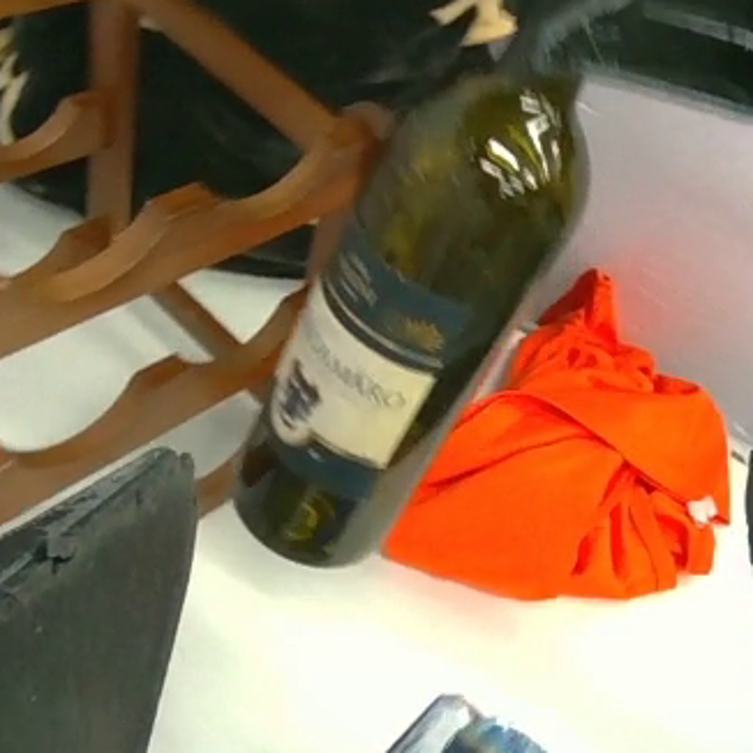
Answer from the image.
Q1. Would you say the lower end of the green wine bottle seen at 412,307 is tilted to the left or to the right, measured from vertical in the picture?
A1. To the left

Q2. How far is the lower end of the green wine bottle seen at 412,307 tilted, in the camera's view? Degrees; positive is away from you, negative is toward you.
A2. 31

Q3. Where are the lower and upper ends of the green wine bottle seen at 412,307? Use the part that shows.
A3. 280,554 and 544,61

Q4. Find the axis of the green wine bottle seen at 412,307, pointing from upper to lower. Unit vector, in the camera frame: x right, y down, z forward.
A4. [-0.39, 0.74, 0.55]

